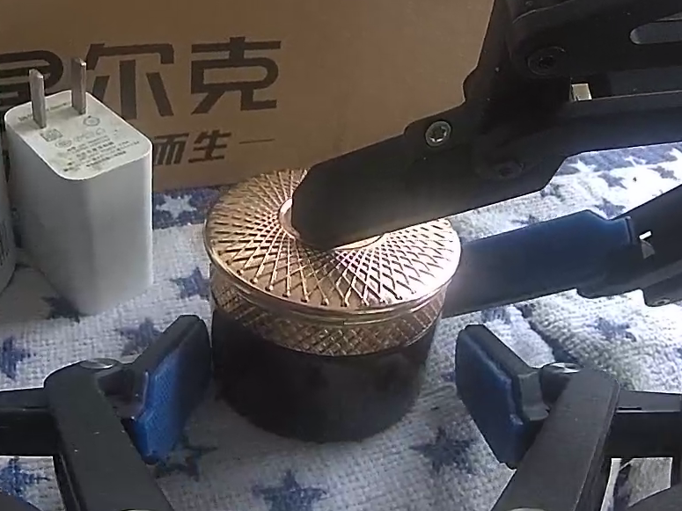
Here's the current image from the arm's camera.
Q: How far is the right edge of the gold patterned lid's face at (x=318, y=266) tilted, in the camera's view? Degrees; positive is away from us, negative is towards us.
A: 4
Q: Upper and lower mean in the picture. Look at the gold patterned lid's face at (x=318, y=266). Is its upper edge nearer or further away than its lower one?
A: further away
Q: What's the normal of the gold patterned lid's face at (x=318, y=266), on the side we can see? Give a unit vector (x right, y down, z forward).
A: x=0.07, y=-0.74, z=-0.67
